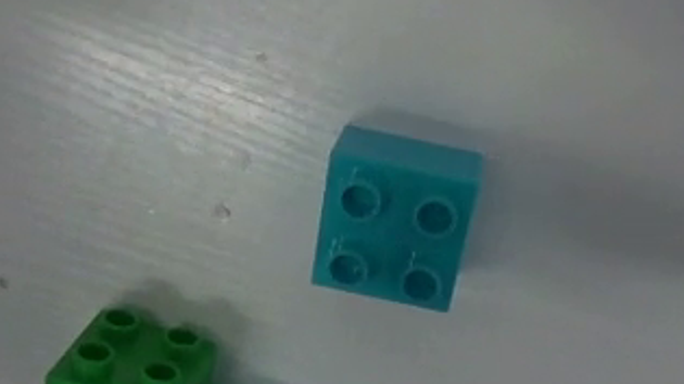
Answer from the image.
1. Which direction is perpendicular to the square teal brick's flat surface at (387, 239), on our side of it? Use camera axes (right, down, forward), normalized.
[-0.15, 0.34, -0.93]
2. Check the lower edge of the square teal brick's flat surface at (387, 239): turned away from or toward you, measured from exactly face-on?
Away.
